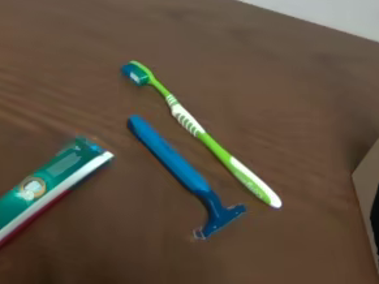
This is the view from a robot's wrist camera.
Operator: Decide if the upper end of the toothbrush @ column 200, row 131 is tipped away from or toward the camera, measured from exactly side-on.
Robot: away
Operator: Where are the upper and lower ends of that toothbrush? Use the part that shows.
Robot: column 129, row 60 and column 277, row 209
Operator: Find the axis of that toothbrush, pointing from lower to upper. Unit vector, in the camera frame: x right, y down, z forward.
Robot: [-0.63, -0.65, 0.42]
